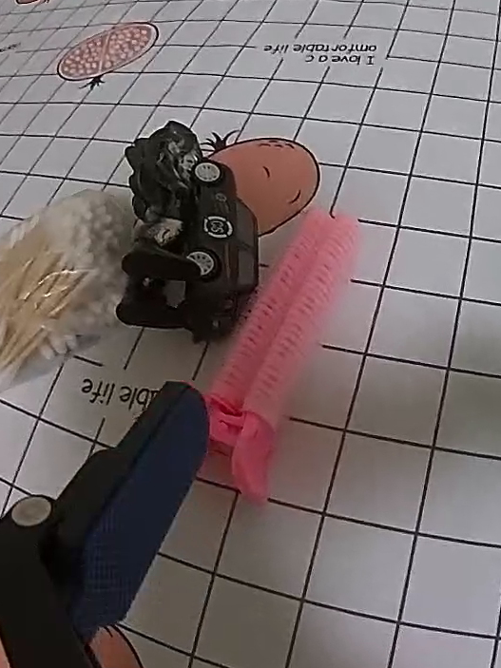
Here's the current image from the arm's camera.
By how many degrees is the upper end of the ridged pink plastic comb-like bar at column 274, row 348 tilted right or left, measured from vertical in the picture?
24° right

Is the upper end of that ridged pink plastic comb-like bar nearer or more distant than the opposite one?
more distant

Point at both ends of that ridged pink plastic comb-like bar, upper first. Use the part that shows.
column 337, row 211 and column 216, row 485

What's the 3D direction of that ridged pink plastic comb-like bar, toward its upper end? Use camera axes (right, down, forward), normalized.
[0.40, -0.83, 0.37]

